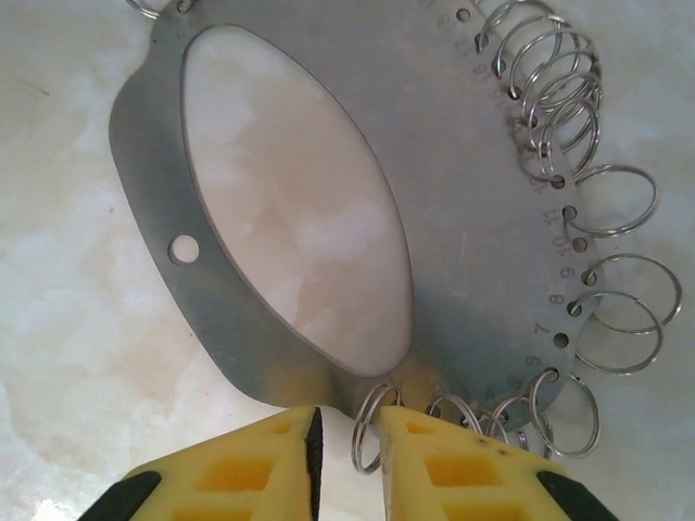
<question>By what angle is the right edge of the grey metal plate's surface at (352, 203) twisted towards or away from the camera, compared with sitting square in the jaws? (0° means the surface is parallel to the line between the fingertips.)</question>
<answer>0°</answer>
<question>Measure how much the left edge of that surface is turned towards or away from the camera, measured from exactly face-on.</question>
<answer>Towards by 1°</answer>
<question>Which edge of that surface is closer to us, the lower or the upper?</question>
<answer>Lower</answer>
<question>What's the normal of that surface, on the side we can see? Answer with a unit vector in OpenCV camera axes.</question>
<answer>x=0.00, y=-0.11, z=-0.99</answer>
